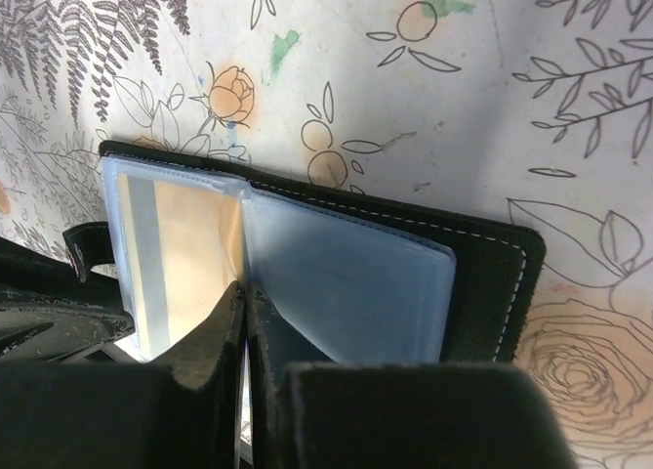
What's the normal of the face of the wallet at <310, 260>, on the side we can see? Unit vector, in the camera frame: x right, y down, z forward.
x=-0.49, y=0.31, z=-0.82
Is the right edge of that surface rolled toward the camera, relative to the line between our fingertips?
yes
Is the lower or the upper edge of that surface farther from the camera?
the lower edge
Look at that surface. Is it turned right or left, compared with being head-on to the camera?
left
